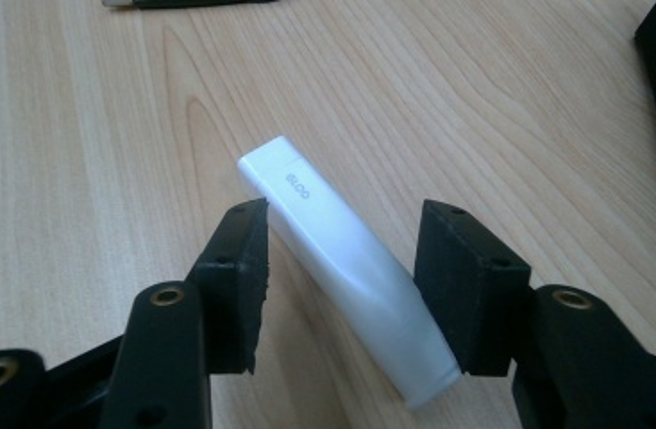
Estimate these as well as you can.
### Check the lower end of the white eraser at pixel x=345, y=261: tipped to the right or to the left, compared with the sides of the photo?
To the right.

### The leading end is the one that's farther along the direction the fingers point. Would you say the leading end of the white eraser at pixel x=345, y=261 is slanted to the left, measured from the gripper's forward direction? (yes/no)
Yes.

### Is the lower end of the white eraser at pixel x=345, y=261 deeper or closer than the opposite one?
Closer.

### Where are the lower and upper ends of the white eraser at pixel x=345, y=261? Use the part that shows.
x=441, y=391 and x=259, y=144

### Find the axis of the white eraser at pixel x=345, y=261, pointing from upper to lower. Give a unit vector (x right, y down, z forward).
[0.57, 0.75, -0.34]

